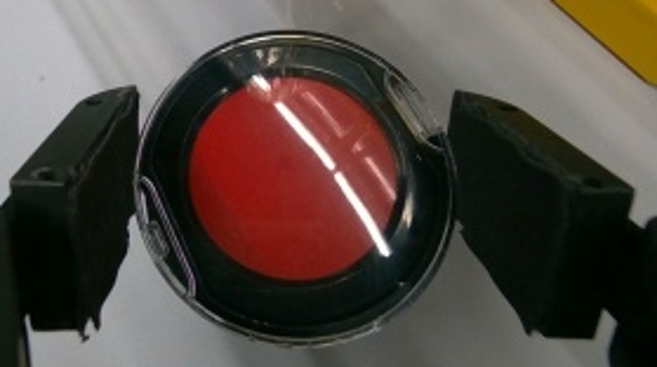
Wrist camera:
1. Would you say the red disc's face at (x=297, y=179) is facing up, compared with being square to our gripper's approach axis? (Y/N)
Y
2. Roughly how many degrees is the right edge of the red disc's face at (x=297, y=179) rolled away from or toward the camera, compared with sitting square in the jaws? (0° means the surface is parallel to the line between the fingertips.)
3 degrees toward.
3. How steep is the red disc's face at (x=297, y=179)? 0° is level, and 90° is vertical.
2 degrees.
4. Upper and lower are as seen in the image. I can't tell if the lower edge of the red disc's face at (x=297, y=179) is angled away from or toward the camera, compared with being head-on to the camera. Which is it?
Toward.
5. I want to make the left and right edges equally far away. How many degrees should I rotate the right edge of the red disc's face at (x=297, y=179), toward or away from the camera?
Turn it 3 degrees toward the camera.
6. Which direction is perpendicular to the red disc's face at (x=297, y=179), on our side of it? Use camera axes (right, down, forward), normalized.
[0.11, -0.19, -0.98]
